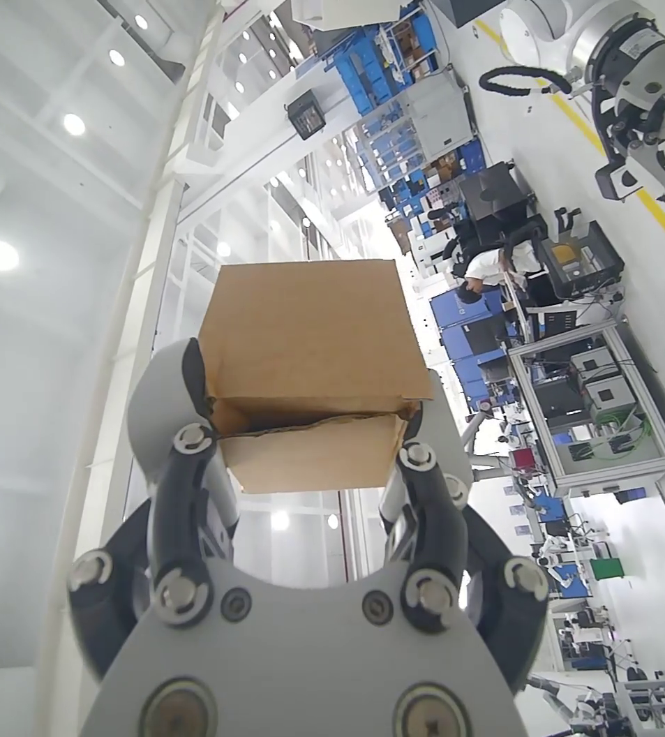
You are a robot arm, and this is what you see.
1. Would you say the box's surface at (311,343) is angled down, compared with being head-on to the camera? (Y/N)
N
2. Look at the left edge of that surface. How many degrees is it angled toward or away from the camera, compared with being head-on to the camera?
3° away from the camera
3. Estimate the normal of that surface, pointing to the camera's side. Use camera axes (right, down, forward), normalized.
(0.01, -0.61, -0.79)
